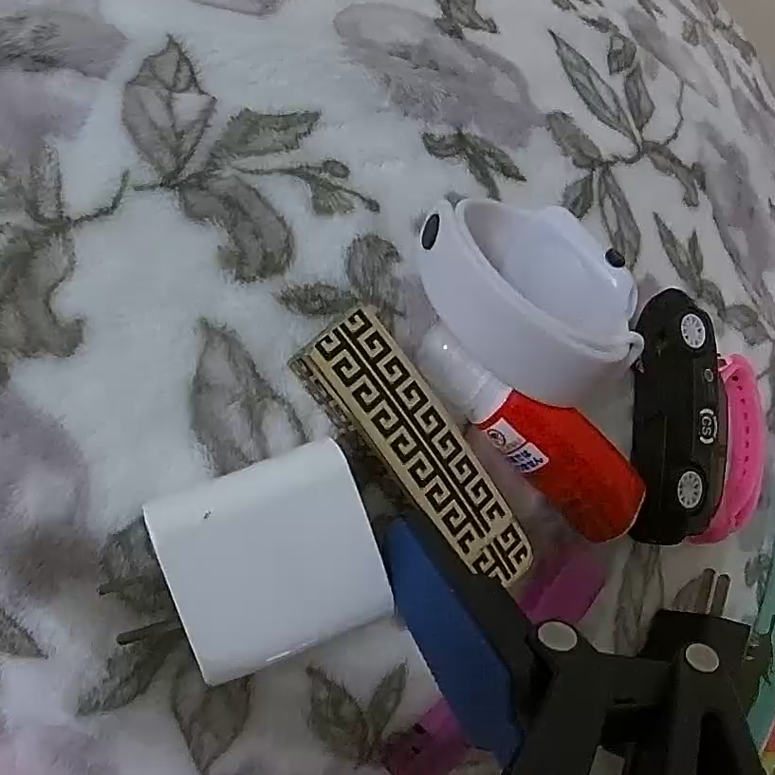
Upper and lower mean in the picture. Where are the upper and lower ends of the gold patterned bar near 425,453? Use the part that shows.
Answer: 327,326 and 516,582
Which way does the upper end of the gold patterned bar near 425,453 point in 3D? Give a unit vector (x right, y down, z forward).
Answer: [-0.62, -0.78, -0.12]
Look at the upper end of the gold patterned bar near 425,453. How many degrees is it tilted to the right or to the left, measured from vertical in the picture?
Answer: 36° left.
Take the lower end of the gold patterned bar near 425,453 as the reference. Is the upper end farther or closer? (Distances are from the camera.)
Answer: Closer.
